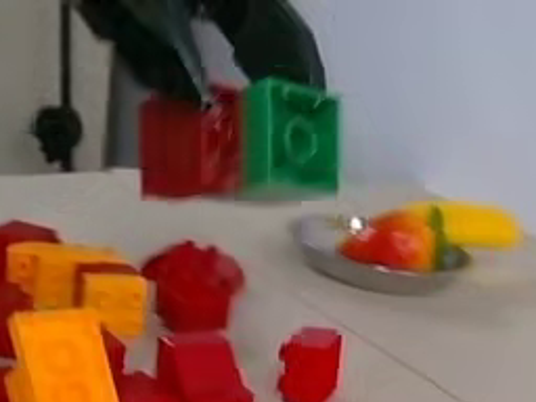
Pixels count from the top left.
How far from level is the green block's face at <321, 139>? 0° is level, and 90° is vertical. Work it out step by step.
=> Normal (right, down, forward): x=0.48, y=-0.14, z=-0.87
Up: x=0.14, y=-0.97, z=-0.20
Result: 68 deg.
